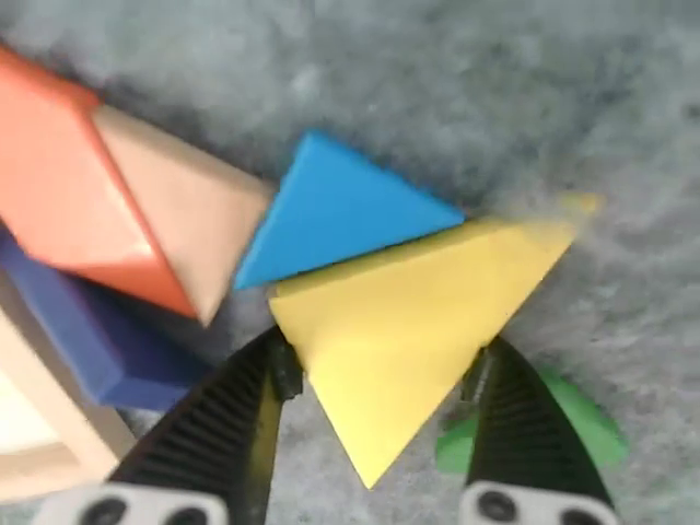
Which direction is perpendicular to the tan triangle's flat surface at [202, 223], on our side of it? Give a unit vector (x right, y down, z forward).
x=0.02, y=0.53, z=-0.85

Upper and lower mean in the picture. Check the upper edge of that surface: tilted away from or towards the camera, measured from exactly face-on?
Towards

